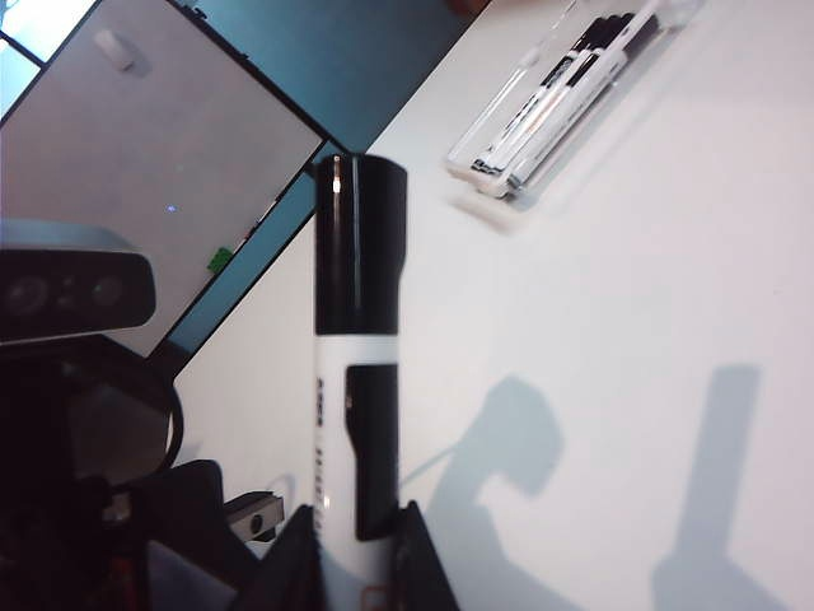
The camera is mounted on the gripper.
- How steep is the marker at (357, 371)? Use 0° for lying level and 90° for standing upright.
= 32 degrees
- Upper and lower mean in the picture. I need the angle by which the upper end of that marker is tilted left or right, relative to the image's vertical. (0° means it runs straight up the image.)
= 2 degrees right
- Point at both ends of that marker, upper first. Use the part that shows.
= (364, 155) and (349, 609)
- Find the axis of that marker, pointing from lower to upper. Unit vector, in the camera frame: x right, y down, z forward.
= [0.03, -1.00, 0.02]
